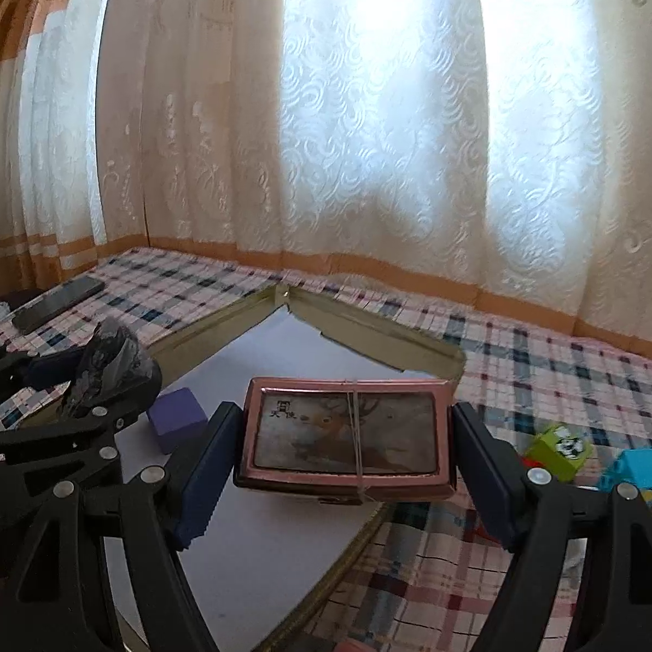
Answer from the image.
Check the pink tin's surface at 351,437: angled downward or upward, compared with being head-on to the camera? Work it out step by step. Normal (right, down, forward): (-0.13, -0.59, -0.80)
Result: upward
